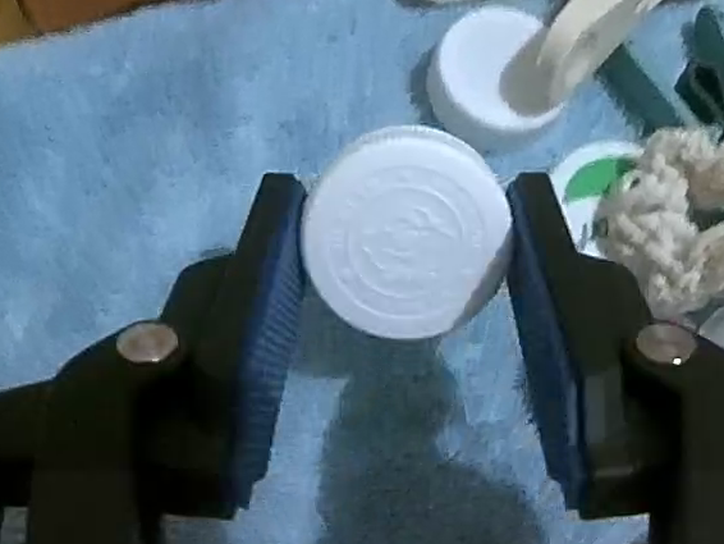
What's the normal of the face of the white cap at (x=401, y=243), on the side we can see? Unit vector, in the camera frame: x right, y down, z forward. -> x=-0.05, y=0.21, z=-0.98
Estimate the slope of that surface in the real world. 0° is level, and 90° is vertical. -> 29°
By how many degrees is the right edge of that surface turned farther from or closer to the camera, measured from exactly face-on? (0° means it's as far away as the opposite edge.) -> 0°
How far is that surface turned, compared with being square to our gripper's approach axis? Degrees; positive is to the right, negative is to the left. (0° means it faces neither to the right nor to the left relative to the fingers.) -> -1
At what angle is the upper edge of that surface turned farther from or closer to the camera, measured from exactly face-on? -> 10° closer
